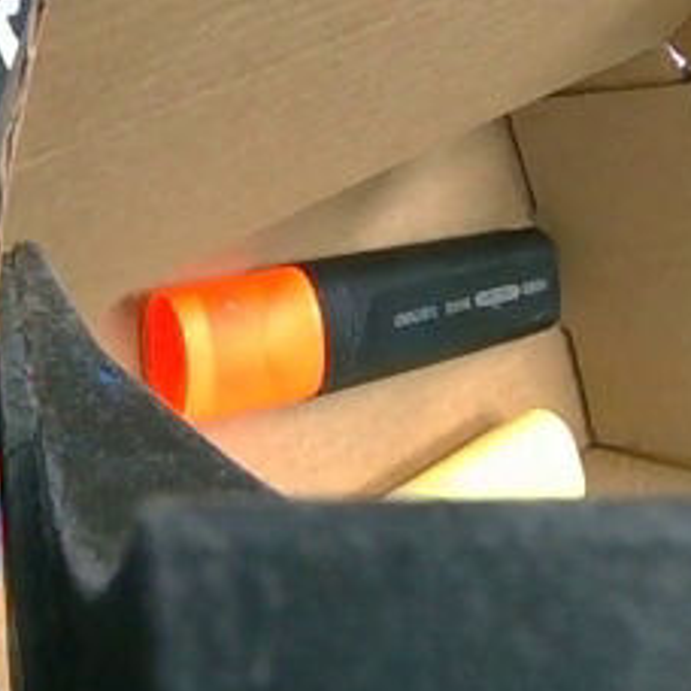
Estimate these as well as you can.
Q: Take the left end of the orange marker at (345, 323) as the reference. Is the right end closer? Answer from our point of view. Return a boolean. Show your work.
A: Ends: right (560, 269); left (142, 373)
Axis, left to right (right, down, forward): (0.74, -0.21, 0.64)
Result: false
